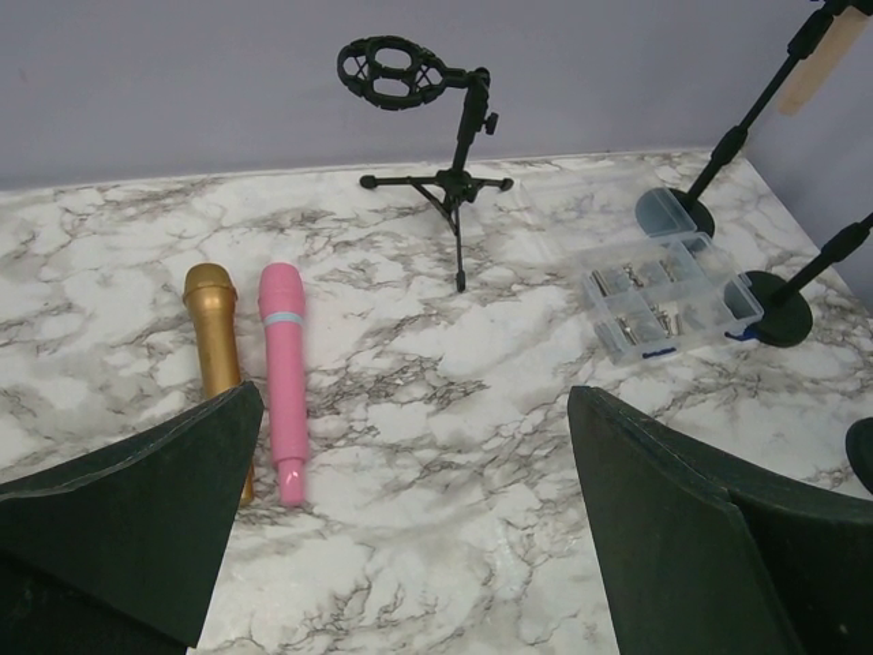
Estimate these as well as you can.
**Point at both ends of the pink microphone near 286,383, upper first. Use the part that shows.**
280,263 and 294,505

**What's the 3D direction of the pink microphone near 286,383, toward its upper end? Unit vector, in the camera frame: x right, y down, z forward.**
(-0.18, -0.88, 0.45)

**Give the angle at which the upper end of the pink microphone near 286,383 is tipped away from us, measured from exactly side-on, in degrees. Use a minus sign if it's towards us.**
24

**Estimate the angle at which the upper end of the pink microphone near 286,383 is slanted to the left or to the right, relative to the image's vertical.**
3 degrees left

